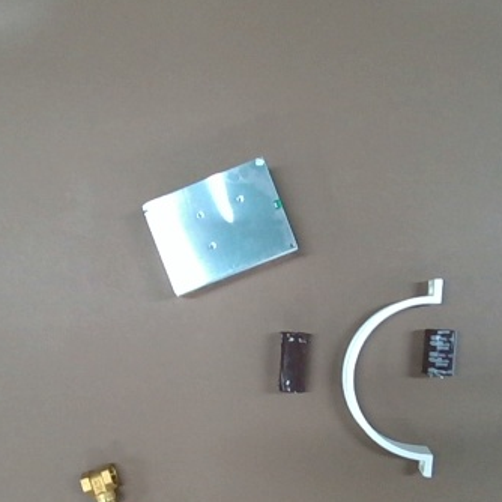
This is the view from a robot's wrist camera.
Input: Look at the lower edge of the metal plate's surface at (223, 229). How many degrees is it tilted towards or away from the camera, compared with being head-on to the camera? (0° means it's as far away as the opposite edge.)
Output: 8° towards the camera
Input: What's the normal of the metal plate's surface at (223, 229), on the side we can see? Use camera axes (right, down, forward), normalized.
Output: x=0.02, y=-0.11, z=-0.99
